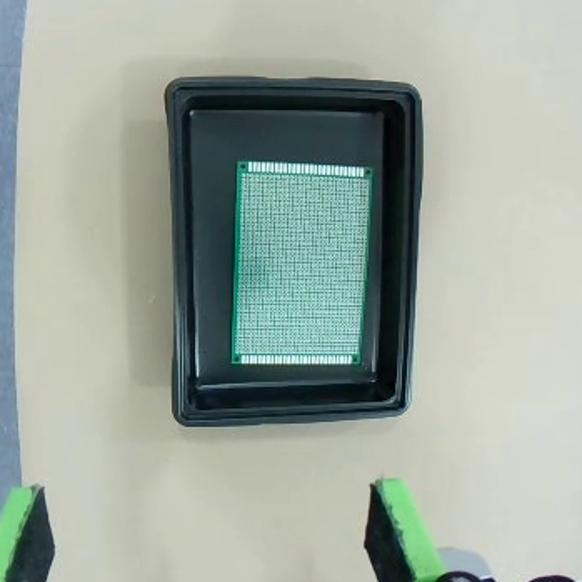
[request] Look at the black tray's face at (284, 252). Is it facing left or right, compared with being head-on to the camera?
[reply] Right
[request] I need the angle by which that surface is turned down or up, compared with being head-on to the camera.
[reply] Down by 7°
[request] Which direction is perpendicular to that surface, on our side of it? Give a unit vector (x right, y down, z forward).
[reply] [0.17, 0.19, -0.97]
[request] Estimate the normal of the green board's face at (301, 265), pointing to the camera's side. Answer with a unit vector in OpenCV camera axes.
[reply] [0.17, 0.19, -0.97]
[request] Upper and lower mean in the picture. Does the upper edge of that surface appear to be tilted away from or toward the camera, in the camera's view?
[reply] Toward the camera
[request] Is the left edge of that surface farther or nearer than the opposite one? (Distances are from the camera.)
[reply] Nearer
